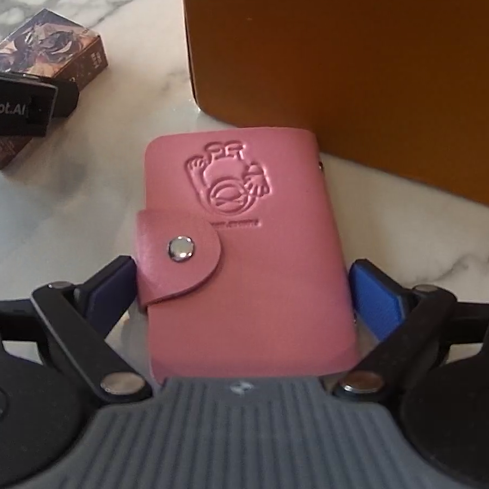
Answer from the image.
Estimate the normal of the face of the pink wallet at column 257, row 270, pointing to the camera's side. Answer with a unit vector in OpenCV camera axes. [0.02, -0.40, -0.92]
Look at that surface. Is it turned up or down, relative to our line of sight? Up.
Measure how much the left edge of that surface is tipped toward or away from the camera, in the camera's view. 3 deg toward.
